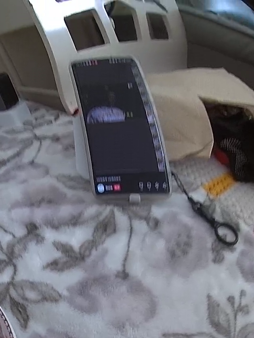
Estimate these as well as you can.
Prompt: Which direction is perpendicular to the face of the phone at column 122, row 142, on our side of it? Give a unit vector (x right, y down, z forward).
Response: x=0.05, y=-0.26, z=-0.96

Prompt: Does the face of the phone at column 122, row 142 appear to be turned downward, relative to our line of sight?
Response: Nope

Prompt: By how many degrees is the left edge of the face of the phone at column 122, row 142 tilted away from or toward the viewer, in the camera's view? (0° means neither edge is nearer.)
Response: Toward the viewer by 2 deg

